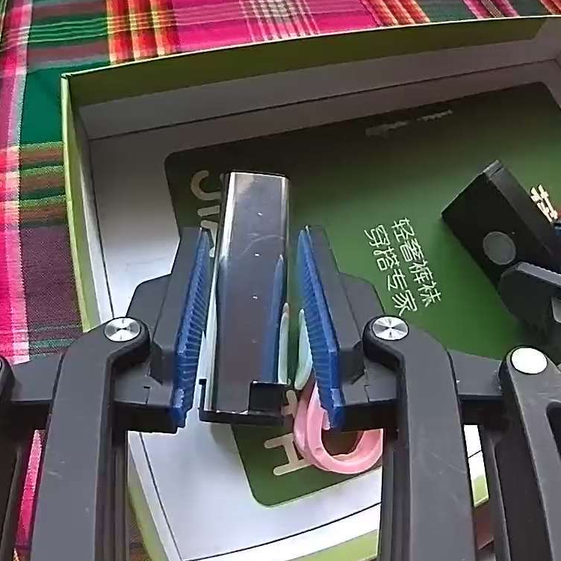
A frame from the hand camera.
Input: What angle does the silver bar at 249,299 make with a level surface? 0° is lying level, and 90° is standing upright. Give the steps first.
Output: Ends: upper 257,172; lower 240,424
Axis, lower to upper (right, down, forward): x=0.03, y=-0.95, z=0.31
Up: x=0.16, y=-0.30, z=-0.94
Result: 0 degrees
